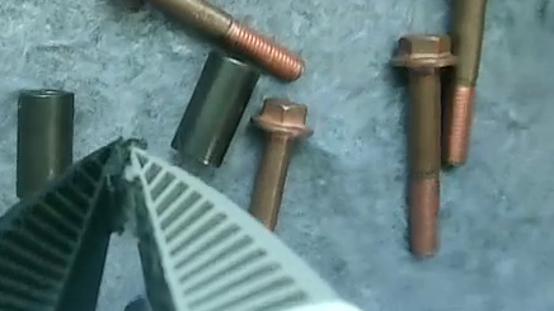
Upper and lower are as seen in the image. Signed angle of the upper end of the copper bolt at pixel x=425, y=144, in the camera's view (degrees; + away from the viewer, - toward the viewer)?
-15
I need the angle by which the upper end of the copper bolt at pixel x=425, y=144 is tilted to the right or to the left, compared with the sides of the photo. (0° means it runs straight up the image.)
0 degrees
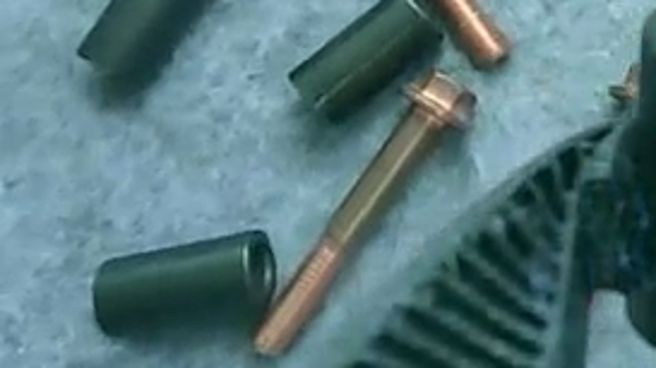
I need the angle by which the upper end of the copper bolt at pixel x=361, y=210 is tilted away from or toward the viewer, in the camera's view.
Toward the viewer by 8 degrees
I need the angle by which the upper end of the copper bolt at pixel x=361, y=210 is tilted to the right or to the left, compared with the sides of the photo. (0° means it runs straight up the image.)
To the right by 35 degrees
